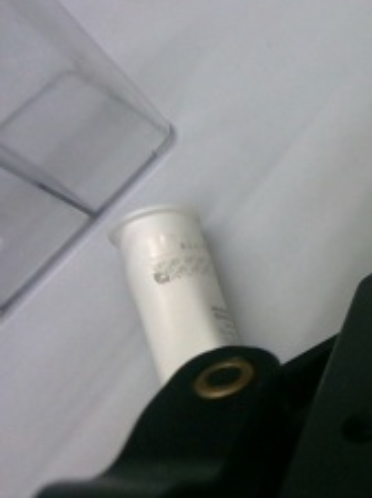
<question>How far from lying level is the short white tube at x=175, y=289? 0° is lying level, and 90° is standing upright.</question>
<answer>3°</answer>
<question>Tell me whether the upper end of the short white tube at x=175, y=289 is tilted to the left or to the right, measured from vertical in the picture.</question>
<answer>to the left</answer>
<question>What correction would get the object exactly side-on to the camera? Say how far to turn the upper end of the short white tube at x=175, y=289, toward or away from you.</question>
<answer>turn it 20° toward me</answer>
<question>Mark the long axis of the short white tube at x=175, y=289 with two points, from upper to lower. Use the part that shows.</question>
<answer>x=151, y=208 and x=199, y=369</answer>
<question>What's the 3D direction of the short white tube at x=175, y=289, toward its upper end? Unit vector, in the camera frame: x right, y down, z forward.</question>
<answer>(-0.25, -0.89, 0.39)</answer>
